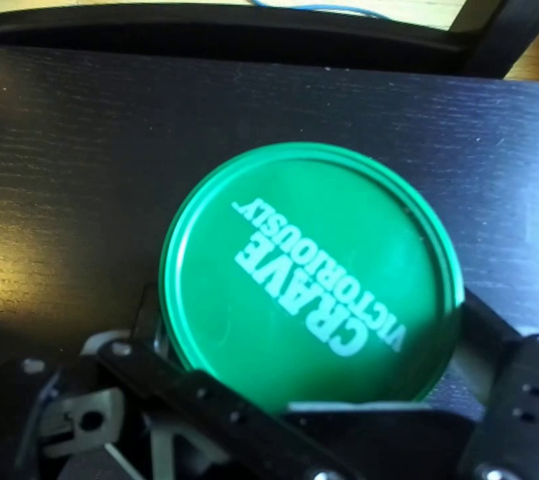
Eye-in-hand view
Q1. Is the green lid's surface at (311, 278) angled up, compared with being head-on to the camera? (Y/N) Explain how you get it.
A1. Normal (right, down, forward): [0.12, -0.29, -0.95]
Result: Y

